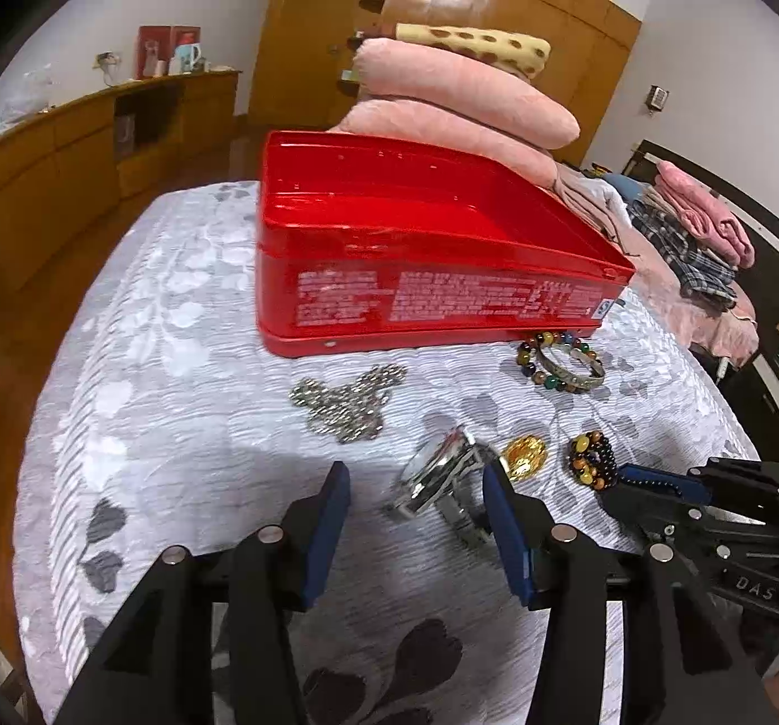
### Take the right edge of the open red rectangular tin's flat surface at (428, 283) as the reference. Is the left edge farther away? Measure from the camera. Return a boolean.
false

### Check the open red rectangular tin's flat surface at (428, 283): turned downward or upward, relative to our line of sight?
downward

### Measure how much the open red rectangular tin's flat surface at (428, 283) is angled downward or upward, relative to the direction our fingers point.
downward by 38 deg

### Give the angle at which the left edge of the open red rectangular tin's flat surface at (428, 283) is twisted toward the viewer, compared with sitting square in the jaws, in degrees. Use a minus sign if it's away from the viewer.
20

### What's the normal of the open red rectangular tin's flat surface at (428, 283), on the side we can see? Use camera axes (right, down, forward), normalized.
(0.29, 0.73, -0.62)

